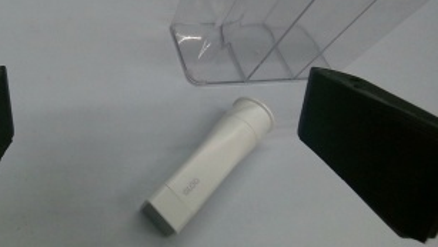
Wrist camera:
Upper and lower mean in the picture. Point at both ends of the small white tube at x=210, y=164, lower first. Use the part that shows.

x=155, y=225 and x=263, y=103

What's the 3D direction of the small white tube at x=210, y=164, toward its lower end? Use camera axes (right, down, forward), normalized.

[-0.55, 0.58, -0.60]

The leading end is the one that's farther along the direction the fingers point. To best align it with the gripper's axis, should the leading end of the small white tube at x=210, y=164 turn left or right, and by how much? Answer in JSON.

{"turn": "left", "degrees": 47}

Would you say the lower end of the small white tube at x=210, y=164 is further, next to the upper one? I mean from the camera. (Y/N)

N

